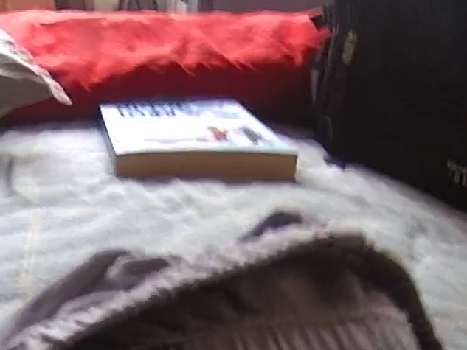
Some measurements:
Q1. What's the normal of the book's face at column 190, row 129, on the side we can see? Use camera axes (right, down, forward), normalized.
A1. x=0.07, y=-0.94, z=-0.33

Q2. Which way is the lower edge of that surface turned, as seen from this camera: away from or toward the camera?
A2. toward

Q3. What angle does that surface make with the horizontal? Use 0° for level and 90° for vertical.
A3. 4 degrees

